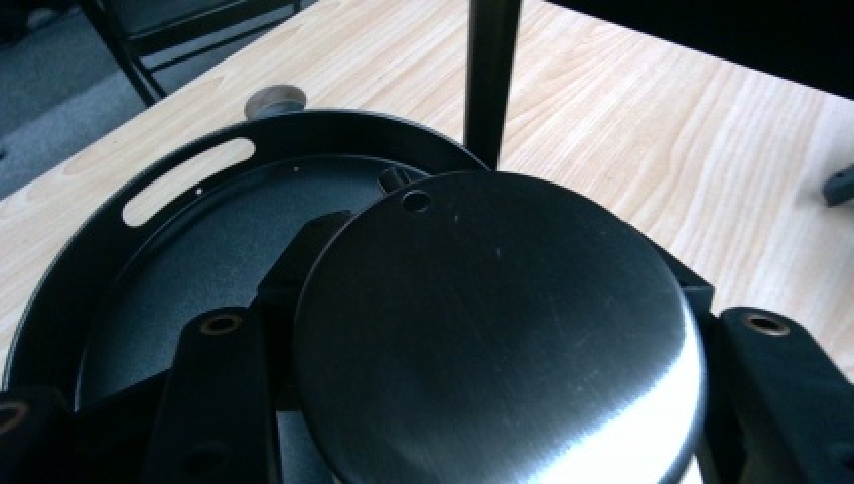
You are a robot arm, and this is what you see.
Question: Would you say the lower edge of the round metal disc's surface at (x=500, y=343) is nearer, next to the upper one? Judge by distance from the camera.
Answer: Yes.

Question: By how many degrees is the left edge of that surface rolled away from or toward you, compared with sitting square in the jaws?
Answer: 3 degrees away.

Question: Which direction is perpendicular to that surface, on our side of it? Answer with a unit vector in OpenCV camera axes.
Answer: (-0.06, -0.60, -0.80)

